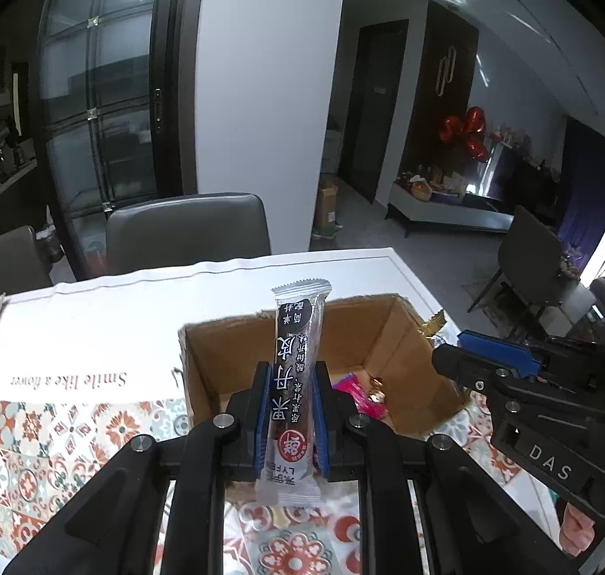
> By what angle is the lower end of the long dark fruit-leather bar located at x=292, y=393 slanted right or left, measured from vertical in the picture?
4° left.
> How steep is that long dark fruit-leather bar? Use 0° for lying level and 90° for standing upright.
23°.
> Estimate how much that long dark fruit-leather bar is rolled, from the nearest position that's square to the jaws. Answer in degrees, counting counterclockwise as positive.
-5
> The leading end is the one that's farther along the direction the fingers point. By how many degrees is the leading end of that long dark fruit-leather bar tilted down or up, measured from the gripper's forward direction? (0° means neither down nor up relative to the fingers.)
51° up.
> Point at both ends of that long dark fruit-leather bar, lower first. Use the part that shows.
x=283, y=506 and x=300, y=277
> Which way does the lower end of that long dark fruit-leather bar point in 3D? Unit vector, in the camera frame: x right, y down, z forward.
(-0.05, 0.90, -0.44)
